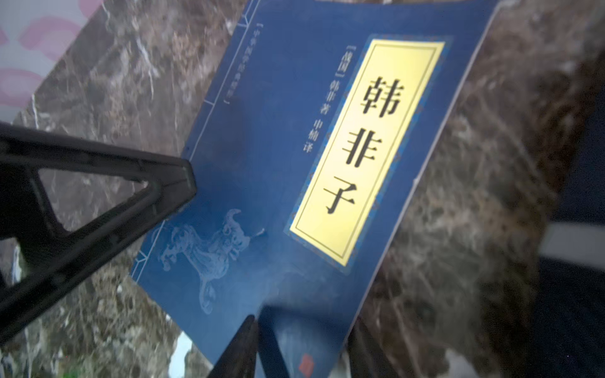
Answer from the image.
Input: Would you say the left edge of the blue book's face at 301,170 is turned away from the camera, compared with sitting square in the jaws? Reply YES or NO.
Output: YES
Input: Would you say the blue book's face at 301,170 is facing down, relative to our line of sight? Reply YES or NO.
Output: NO
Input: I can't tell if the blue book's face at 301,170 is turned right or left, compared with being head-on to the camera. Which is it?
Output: left
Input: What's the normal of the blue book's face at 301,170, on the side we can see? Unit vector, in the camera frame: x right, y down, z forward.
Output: (-0.38, -0.16, -0.91)
